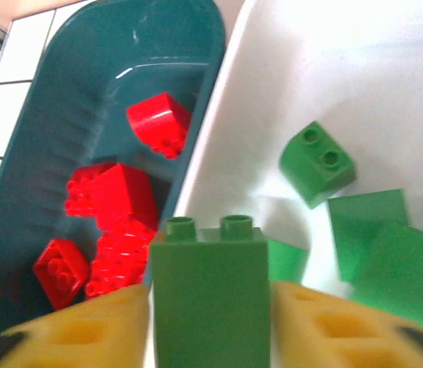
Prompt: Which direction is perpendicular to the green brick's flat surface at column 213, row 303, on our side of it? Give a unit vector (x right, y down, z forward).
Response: (0.01, -0.02, -1.00)

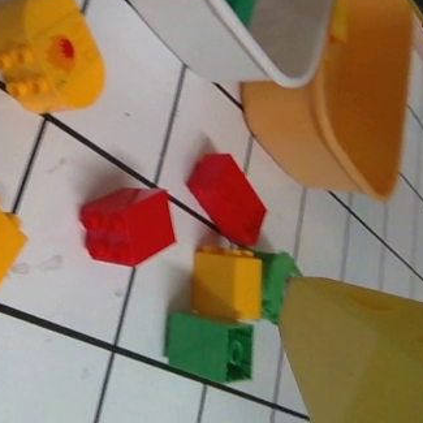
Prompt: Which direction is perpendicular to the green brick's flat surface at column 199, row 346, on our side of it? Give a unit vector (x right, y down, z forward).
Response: (-0.56, -0.13, -0.82)

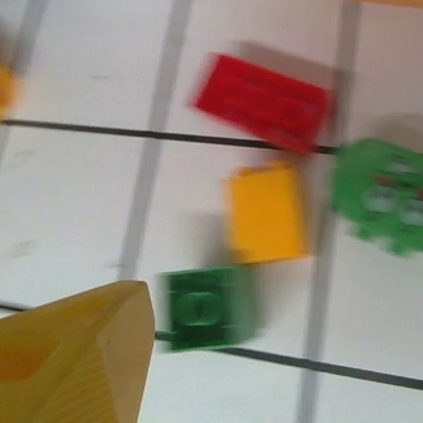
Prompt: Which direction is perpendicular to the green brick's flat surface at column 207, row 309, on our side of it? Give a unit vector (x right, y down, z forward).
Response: (-0.36, -0.12, -0.92)

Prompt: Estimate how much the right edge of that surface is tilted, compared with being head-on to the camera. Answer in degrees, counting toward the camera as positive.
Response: 22

